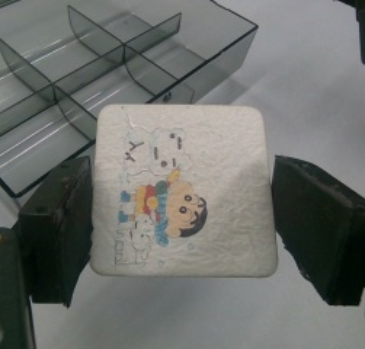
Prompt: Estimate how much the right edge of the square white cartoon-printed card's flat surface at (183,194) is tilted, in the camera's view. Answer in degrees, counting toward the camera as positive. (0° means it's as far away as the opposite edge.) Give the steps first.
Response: Normal (right, down, forward): (0.08, -0.28, -0.95)
Result: -5

